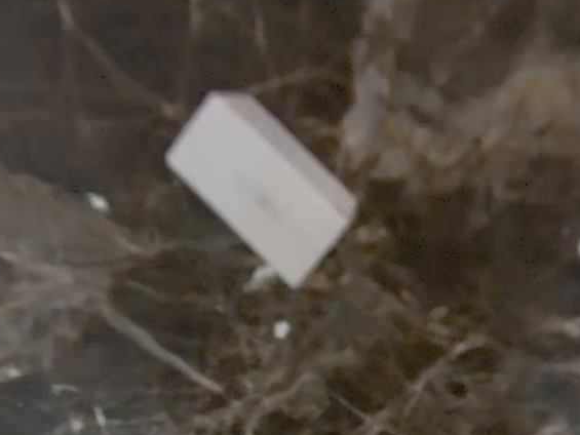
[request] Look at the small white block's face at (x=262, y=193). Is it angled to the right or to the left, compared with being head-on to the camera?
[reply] left
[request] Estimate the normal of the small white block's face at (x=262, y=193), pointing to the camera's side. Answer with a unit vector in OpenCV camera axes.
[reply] [-0.12, 0.11, -0.99]
